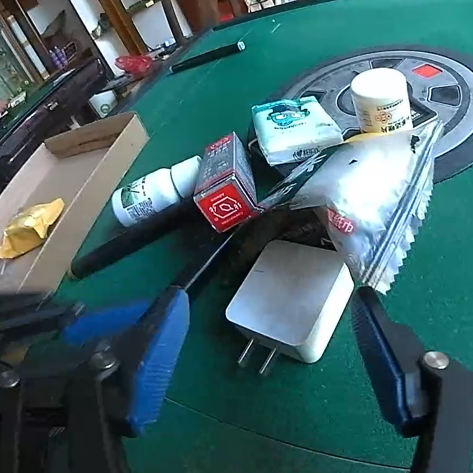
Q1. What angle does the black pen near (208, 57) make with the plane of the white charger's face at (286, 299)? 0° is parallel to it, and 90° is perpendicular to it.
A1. 1 degree

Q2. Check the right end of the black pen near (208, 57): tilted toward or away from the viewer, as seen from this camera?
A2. toward the viewer

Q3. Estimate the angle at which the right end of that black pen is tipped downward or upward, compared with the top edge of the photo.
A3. upward by 19 degrees

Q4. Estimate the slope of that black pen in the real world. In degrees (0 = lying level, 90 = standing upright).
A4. 1 degree

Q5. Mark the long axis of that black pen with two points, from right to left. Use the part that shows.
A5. (245, 45) and (171, 70)

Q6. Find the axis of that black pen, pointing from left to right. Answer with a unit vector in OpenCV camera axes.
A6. [0.85, -0.02, -0.53]

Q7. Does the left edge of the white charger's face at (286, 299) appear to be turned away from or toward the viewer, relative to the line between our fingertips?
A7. away from the viewer

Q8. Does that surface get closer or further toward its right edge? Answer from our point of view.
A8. closer

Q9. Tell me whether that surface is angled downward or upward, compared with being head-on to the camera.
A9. upward

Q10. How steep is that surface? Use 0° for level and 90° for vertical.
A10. 1 degree

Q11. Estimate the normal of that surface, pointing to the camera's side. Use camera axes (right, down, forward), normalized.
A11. [-0.41, -0.60, -0.69]

